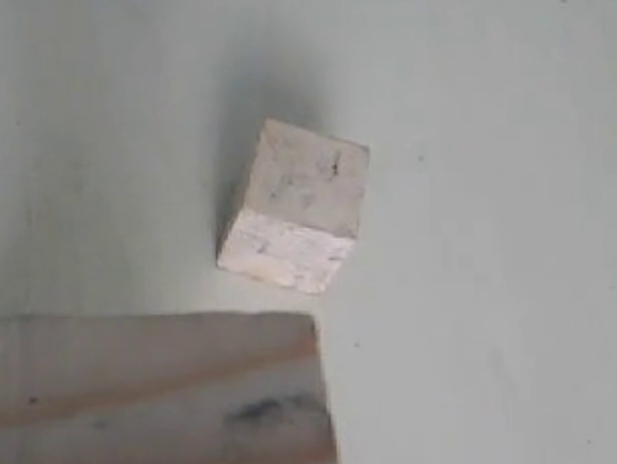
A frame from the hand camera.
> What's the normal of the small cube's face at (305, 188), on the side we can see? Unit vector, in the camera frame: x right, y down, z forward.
x=0.27, y=-0.52, z=-0.81
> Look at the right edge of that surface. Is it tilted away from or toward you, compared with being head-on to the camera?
away
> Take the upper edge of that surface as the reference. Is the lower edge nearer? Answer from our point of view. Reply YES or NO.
YES
